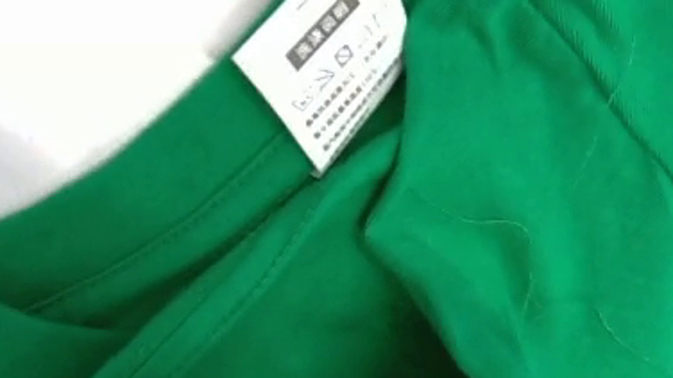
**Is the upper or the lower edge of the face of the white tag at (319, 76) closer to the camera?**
upper

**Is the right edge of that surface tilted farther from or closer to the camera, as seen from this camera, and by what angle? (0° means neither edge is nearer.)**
30° farther

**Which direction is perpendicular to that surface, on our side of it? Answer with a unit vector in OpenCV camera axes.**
x=0.52, y=0.25, z=-0.82

